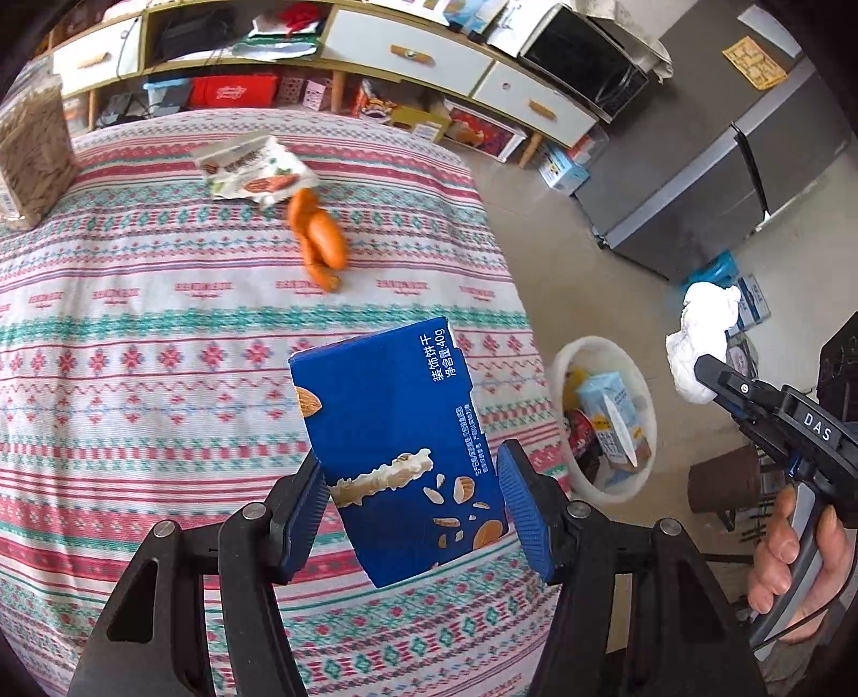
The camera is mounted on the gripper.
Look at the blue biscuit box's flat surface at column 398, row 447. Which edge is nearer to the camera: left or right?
The left edge
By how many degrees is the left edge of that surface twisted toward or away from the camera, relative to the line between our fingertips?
Toward the camera by 14°
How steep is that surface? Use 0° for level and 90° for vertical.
20°
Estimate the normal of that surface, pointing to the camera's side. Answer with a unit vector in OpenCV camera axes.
[0.28, -0.10, -0.96]
